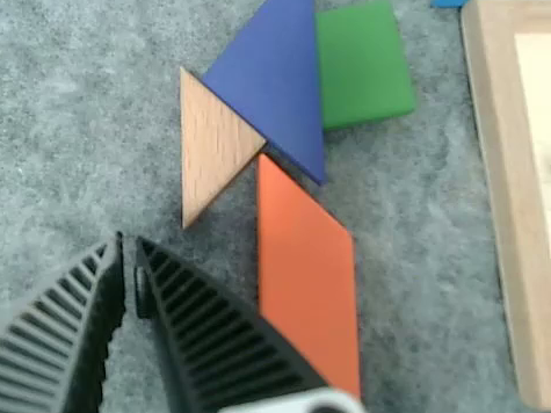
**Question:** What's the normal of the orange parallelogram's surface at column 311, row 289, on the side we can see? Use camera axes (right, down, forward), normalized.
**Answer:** x=0.27, y=-0.16, z=-0.95

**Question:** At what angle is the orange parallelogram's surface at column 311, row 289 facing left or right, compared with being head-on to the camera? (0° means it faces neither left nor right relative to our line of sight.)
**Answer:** 19° right

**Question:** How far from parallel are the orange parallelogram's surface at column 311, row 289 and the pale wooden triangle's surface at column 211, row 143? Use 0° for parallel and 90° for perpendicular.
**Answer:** 5°

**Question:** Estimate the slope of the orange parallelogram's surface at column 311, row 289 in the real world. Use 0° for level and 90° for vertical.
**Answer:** 2°

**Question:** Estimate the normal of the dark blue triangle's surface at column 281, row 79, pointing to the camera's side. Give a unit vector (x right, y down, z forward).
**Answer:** x=0.08, y=0.02, z=-1.00

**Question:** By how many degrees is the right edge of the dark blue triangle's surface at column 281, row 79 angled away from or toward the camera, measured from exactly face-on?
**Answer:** 5° away

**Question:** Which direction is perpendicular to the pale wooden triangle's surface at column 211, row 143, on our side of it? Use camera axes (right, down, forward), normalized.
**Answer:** x=0.22, y=-0.10, z=-0.97

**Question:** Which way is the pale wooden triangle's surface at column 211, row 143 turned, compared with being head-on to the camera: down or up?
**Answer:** up

